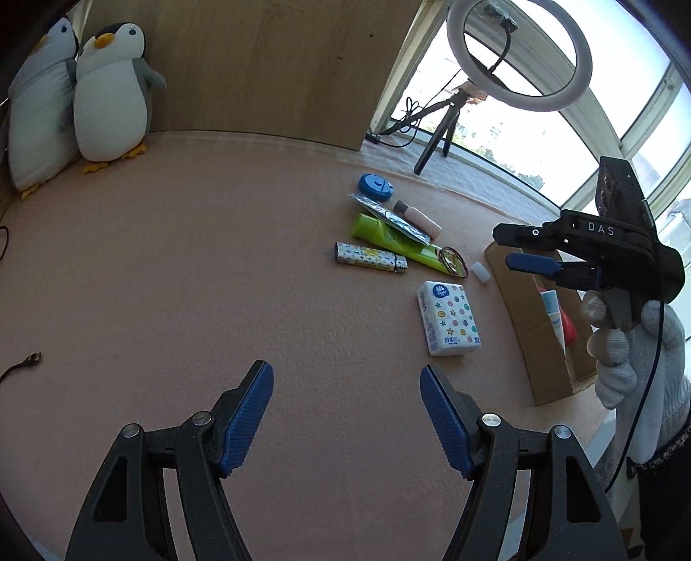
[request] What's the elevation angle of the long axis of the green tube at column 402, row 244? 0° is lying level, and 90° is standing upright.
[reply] 6 degrees
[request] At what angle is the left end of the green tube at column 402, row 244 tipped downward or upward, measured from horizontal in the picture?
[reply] up by 26 degrees
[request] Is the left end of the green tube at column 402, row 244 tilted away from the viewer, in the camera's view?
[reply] no
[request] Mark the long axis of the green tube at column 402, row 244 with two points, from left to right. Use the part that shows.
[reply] column 354, row 221 and column 450, row 268
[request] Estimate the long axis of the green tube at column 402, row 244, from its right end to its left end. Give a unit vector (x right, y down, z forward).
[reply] x=-0.90, y=-0.34, z=-0.29
